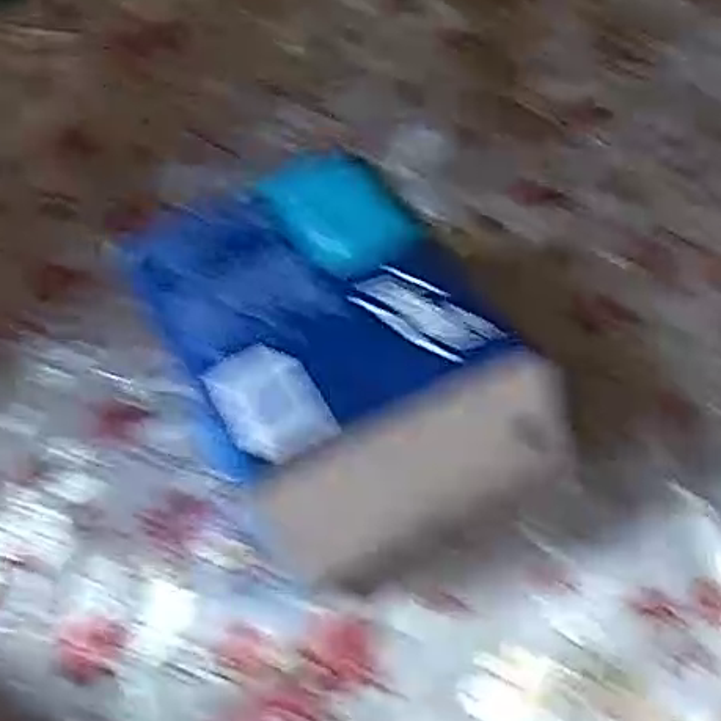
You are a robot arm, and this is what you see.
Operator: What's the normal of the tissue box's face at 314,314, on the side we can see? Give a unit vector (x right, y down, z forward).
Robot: (-0.24, -0.73, -0.64)
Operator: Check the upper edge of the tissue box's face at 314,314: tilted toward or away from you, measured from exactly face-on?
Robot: away
